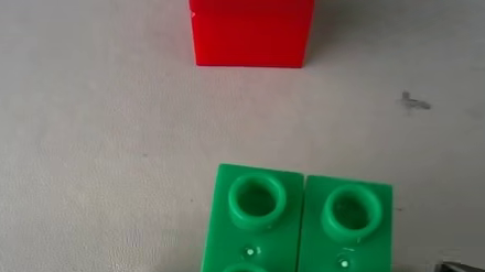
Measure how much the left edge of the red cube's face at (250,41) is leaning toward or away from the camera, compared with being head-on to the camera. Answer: 3° toward.
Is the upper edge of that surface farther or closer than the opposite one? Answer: Closer.
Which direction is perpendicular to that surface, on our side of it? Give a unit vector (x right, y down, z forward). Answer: (0.02, 0.84, -0.54)
